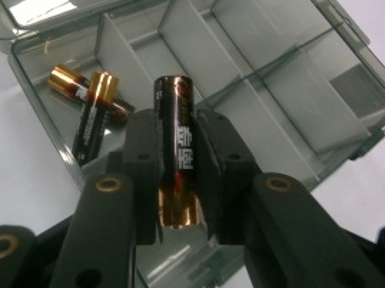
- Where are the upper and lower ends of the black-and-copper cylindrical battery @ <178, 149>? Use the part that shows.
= <175, 76> and <181, 227>
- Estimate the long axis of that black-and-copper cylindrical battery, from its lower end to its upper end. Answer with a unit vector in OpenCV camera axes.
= x=-0.05, y=-0.96, z=0.28
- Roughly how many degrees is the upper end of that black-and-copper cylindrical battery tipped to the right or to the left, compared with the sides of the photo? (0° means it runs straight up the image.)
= 2° left
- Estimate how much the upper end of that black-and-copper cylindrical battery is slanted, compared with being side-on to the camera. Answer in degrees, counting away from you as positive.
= 16
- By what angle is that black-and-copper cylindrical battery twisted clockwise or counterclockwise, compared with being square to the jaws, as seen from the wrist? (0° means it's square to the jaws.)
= 0°
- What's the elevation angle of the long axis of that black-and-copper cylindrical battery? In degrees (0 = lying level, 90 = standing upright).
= 1°
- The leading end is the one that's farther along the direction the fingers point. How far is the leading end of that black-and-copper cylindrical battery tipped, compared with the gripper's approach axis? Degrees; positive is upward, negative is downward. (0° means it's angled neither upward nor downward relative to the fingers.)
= 51
